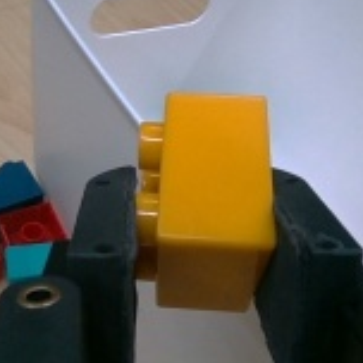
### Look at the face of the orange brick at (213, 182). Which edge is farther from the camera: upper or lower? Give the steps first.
Normal (right, down, forward): (0.05, -0.58, -0.81)
Result: upper

